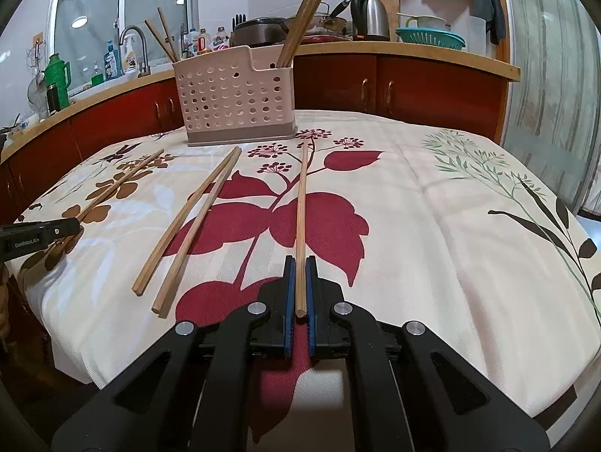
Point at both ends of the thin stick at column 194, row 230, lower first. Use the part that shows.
column 155, row 315 and column 241, row 148
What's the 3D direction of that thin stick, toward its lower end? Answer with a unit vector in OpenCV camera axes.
(-0.01, 0.64, -0.77)
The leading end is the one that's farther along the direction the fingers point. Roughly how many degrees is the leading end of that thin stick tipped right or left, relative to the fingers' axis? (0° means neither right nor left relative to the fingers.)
1 degree right
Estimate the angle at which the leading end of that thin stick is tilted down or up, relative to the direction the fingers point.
20 degrees up
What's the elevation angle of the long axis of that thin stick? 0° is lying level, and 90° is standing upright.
1 degree
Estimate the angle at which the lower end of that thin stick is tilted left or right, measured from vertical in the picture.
27 degrees left
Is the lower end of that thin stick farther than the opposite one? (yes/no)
no
